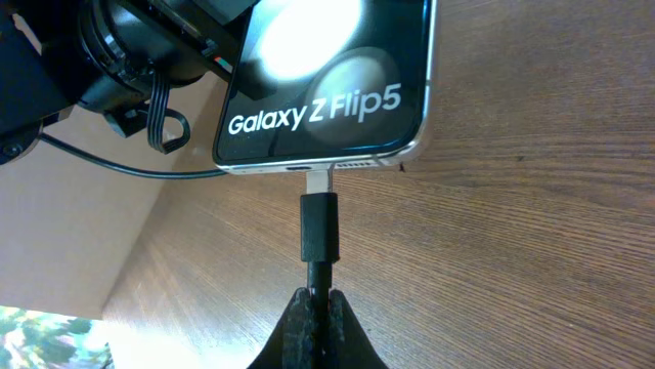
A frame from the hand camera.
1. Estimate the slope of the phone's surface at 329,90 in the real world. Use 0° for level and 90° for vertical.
15 deg
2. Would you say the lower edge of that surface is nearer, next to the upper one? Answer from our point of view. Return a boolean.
true
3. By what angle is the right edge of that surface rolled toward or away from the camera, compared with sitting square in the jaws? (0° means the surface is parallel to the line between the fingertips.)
31 deg toward
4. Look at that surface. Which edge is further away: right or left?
left
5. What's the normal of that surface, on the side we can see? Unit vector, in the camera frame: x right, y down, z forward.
[-0.51, -0.31, -0.80]
